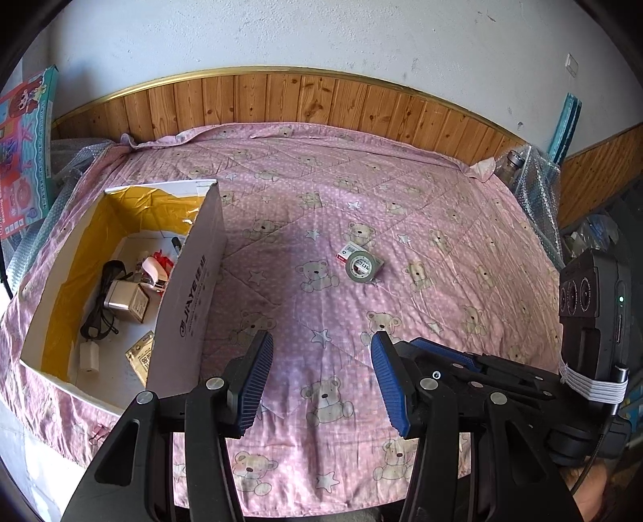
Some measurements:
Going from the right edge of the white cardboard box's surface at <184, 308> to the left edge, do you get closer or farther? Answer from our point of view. closer
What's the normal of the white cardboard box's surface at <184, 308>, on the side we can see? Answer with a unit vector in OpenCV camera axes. (0.99, 0.05, 0.11)
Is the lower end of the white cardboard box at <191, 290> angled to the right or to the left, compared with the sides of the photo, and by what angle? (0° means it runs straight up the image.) 14 degrees to the left
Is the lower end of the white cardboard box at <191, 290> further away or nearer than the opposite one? nearer
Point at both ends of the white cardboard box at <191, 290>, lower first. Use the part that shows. <172, 400> and <225, 184>
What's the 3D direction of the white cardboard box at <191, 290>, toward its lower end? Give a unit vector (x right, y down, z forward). (0.02, 0.82, -0.58)
